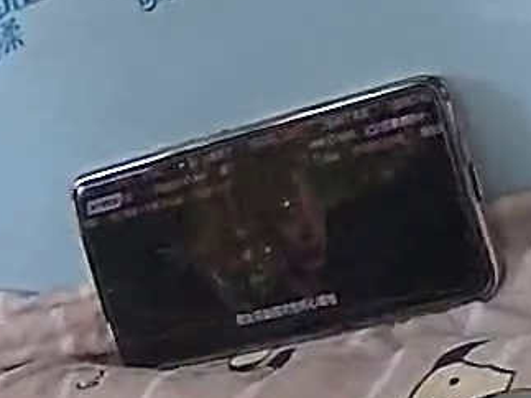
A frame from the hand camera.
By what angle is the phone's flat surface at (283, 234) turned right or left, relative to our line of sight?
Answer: 28° left.
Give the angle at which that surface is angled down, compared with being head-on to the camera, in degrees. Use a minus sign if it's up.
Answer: 7
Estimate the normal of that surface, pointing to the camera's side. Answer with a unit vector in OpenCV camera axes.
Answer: x=-0.48, y=0.07, z=-0.87
